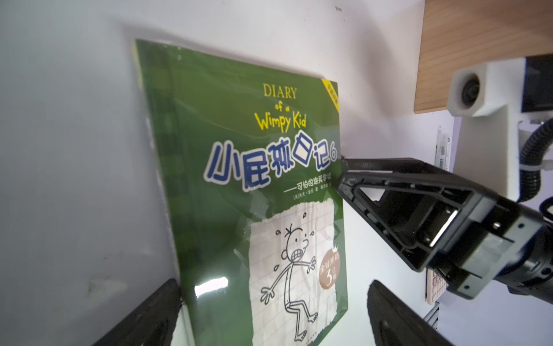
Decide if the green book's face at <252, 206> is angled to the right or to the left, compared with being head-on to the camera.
Right

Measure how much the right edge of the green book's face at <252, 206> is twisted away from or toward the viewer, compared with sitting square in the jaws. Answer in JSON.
{"direction": "away", "degrees": 39}

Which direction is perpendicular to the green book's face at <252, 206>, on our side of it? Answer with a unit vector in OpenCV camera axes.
[0.64, 0.04, -0.77]

